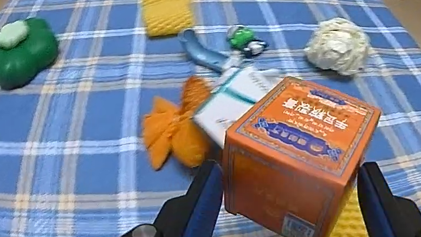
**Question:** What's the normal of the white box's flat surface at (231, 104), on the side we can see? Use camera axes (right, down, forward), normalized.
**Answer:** [0.22, -0.01, -0.98]

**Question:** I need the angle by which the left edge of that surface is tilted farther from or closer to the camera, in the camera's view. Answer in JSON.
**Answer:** {"direction": "closer", "degrees": 16}

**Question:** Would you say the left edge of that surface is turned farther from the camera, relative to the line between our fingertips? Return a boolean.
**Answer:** False

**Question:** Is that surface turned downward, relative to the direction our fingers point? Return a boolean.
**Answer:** False

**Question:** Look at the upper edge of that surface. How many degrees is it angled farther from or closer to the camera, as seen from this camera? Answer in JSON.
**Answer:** {"direction": "farther", "degrees": 3}

